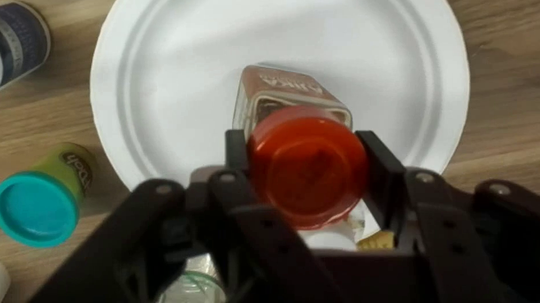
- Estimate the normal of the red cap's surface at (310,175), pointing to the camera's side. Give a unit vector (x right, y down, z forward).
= (0.10, 0.34, -0.93)
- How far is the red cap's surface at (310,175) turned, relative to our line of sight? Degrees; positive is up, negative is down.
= -24
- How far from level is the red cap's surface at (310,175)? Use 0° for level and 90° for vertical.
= 10°
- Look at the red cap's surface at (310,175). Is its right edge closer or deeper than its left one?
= deeper
